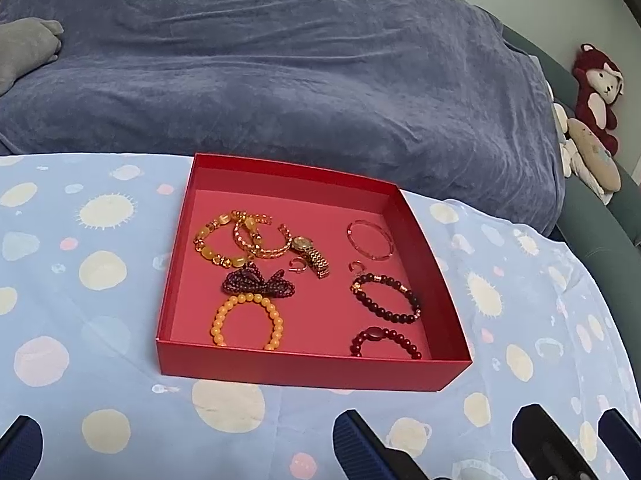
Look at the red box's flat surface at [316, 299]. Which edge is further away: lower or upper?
upper
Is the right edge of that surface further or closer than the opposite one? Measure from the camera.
further
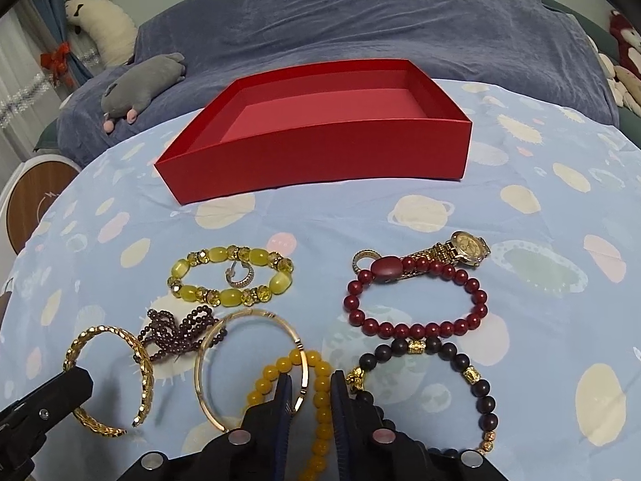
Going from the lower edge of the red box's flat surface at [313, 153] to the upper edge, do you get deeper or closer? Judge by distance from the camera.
closer
